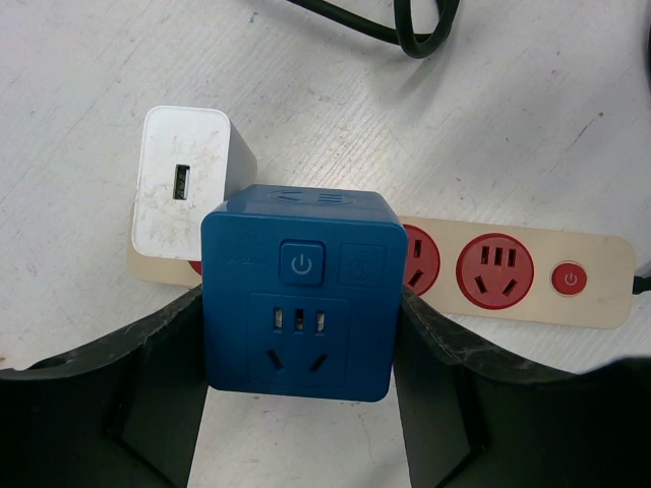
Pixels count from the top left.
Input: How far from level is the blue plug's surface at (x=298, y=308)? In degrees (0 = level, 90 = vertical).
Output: 15 degrees
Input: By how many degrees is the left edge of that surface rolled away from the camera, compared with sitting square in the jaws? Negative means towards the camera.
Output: 3
